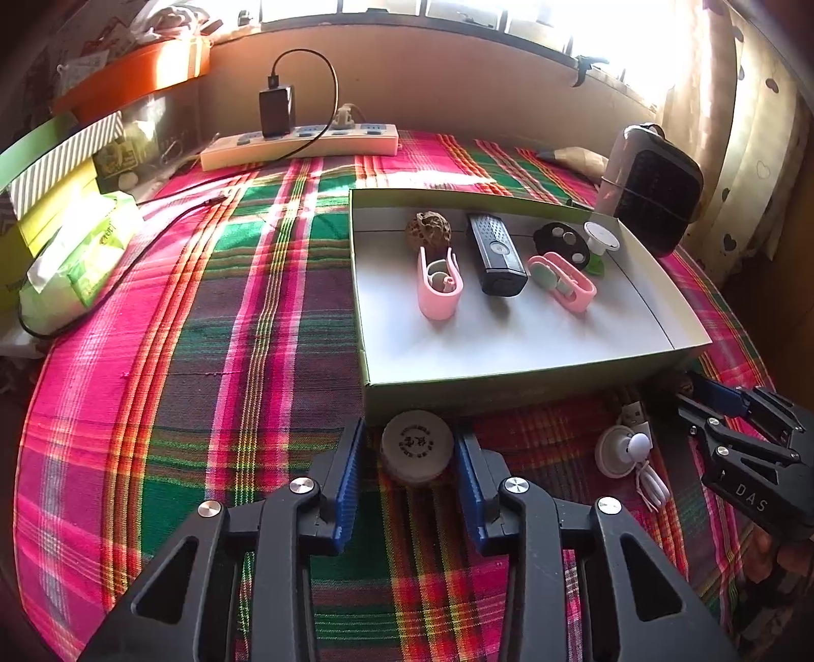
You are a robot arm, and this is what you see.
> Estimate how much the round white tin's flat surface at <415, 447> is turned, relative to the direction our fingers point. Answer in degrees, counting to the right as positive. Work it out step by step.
Normal (right, down, forward): [0.07, -0.53, -0.84]
Fingers: [-0.01, -0.22, 0.98]
Result: 4
